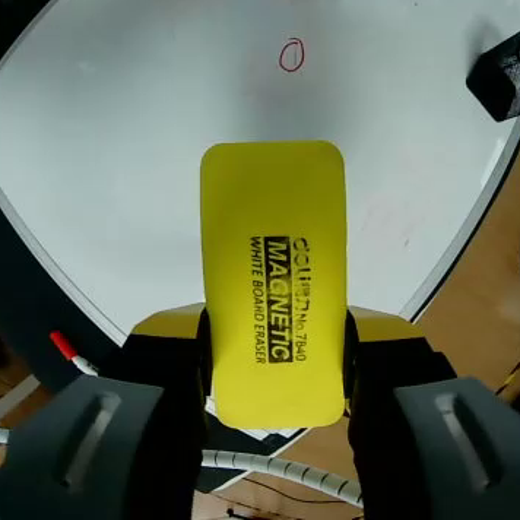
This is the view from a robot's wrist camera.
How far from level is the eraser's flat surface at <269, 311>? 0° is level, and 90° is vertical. 5°
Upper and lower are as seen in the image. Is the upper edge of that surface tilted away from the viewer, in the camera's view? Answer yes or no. No
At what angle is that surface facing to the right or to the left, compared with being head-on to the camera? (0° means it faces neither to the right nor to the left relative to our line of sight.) 0°
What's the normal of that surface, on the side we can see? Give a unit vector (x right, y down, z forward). x=-0.04, y=0.14, z=-0.99
